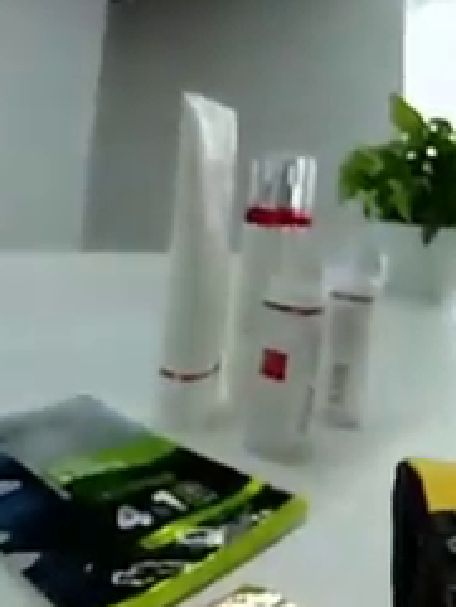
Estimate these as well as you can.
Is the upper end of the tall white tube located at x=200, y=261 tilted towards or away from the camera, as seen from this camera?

towards the camera

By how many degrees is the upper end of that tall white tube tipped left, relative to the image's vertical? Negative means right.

-2

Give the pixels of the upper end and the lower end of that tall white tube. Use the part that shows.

x=205, y=94 and x=192, y=427

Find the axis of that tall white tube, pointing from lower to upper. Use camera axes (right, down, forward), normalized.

x=0.05, y=-0.98, z=-0.21

